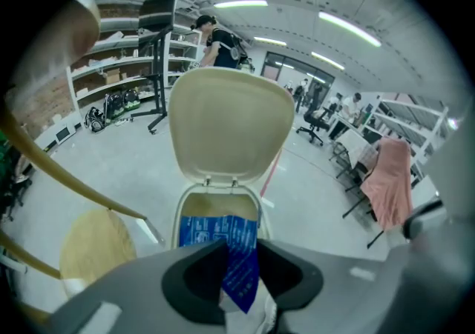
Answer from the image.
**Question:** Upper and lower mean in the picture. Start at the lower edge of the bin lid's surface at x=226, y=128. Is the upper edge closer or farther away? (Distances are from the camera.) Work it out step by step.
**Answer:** Normal (right, down, forward): [0.08, 0.78, -0.62]
Result: Closer.

